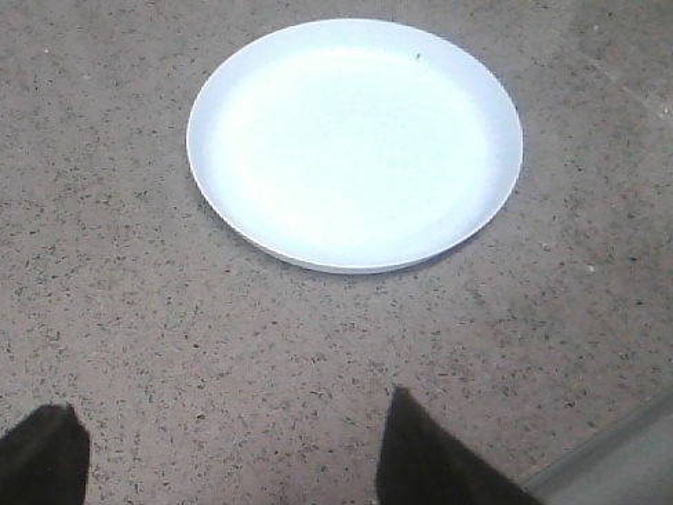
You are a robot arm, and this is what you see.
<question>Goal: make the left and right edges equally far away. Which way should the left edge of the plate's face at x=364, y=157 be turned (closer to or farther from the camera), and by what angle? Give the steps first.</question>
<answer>Normal (right, down, forward): x=0.07, y=-0.54, z=-0.84
Result: turn it farther from the camera by 7 deg</answer>
